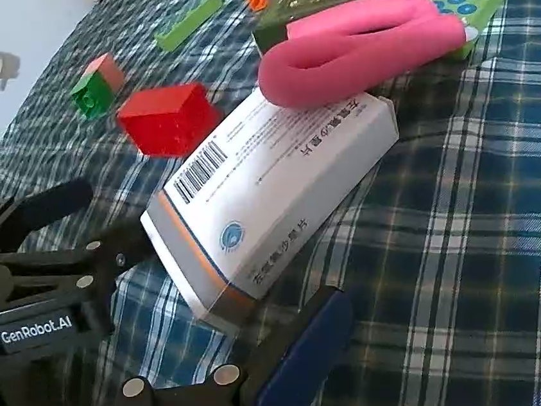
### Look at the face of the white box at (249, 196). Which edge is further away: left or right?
the left edge

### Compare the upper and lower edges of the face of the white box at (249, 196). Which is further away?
the upper edge

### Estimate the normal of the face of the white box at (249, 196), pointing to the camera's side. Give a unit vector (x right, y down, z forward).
(-0.48, -0.49, -0.73)

